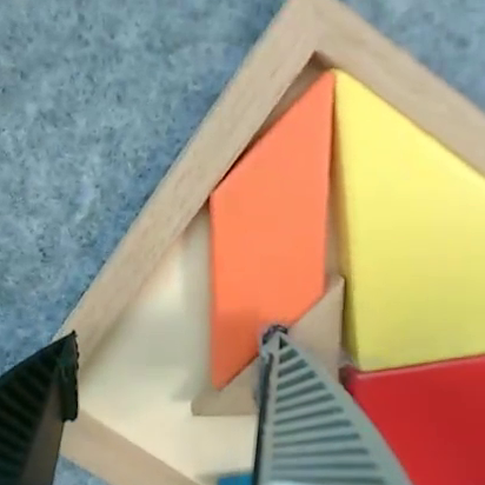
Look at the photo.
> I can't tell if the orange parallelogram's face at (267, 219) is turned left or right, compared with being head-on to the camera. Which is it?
right
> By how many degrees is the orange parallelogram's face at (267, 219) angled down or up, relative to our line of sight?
down by 10°
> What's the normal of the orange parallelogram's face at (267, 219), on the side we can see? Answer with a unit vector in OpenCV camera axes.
x=0.14, y=0.22, z=-0.97
